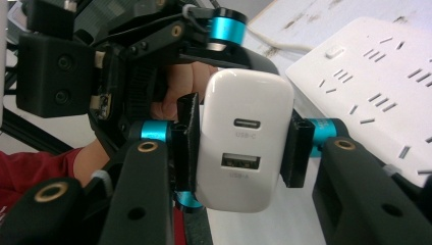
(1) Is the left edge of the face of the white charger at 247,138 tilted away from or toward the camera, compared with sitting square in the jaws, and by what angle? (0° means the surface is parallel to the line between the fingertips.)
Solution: 1 degree away
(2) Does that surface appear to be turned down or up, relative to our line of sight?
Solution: down
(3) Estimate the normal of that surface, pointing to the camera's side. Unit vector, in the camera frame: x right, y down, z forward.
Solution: [-0.01, 0.17, -0.98]
